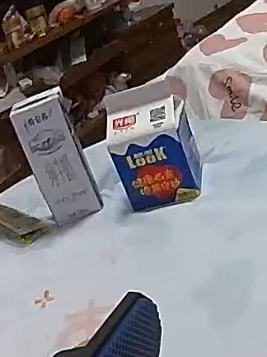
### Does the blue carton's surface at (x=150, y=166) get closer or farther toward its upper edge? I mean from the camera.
closer

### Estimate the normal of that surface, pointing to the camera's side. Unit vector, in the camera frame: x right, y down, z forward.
(-0.12, 0.49, -0.86)

